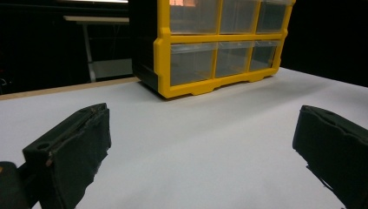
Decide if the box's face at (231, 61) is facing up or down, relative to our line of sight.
down

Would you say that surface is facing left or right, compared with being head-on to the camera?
right

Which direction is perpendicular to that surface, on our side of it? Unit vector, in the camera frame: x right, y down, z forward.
[0.57, 0.38, -0.73]

